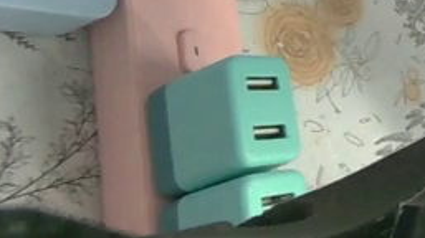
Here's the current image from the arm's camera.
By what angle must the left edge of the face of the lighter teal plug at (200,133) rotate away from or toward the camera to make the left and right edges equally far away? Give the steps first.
Normal (right, down, forward): x=-0.80, y=-0.01, z=-0.60
Result: turn it 54° toward the camera

